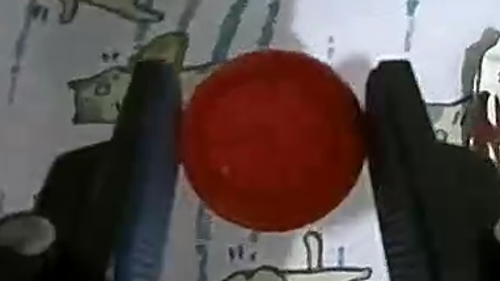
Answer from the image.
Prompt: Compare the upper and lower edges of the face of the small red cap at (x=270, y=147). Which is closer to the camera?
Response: Upper

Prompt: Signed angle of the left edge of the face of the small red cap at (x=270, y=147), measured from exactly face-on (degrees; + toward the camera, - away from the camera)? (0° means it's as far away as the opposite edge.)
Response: 4

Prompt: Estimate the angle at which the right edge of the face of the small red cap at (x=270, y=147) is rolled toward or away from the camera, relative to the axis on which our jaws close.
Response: 3° away

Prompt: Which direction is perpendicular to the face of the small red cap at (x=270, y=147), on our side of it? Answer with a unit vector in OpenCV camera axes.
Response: (0.04, 0.17, -0.98)

